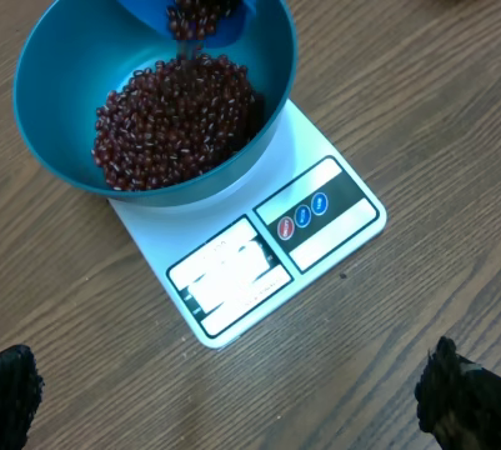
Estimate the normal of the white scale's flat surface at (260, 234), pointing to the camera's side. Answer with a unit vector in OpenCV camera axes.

x=-0.07, y=-0.26, z=-0.96

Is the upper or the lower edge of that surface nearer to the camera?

the lower edge

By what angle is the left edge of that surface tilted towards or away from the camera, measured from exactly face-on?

3° away from the camera

